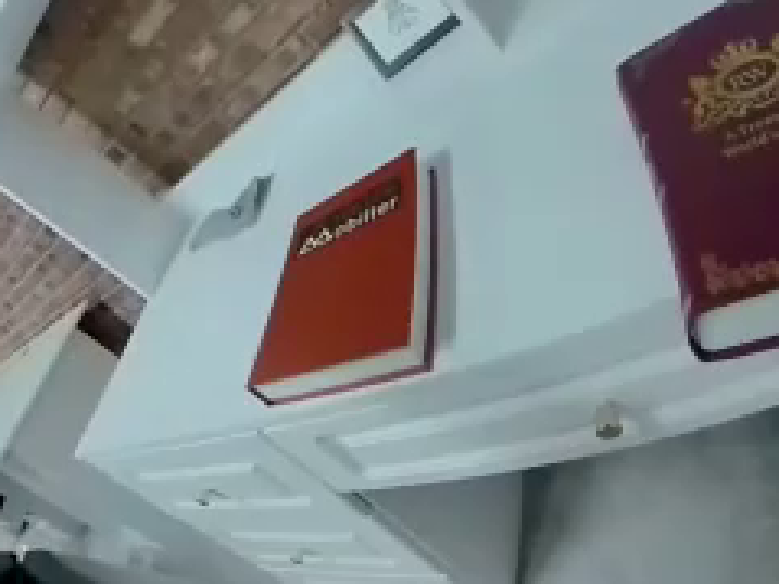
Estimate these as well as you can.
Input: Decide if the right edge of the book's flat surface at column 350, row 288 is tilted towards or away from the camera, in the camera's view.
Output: Towards the camera
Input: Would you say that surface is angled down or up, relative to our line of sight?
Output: Up
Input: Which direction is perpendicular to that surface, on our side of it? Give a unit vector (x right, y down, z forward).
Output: x=-0.54, y=-0.58, z=-0.60
